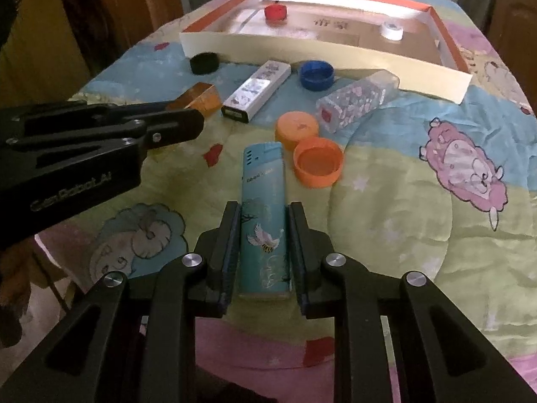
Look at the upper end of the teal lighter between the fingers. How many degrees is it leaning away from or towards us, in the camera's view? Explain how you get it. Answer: Ends: upper (261, 142); lower (265, 297)
Axis, lower to upper (right, down, forward): (-0.03, -0.89, 0.46)
Result: 26° away
